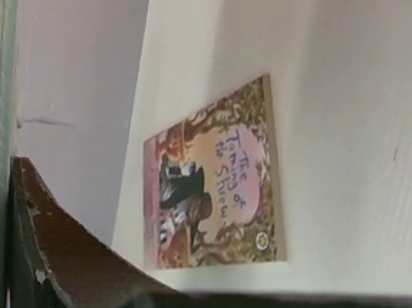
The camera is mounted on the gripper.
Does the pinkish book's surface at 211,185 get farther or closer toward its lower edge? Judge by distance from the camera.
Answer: Closer
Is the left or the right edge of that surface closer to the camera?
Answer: Right
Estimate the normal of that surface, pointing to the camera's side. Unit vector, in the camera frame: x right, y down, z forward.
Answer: x=-0.86, y=-0.11, z=-0.50
